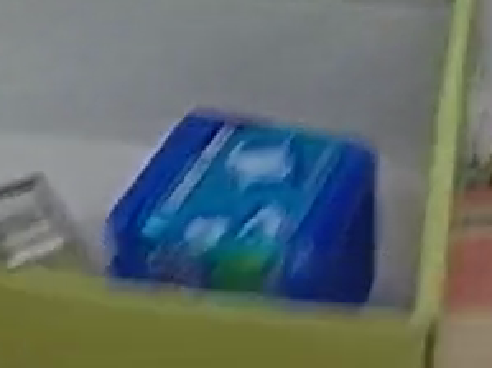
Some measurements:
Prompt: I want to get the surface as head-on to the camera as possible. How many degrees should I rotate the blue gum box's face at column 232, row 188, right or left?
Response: turn it right by 7 degrees

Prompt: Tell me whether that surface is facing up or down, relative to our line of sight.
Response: up

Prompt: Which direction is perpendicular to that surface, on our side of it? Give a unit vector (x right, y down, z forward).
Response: (-0.07, -0.76, -0.65)

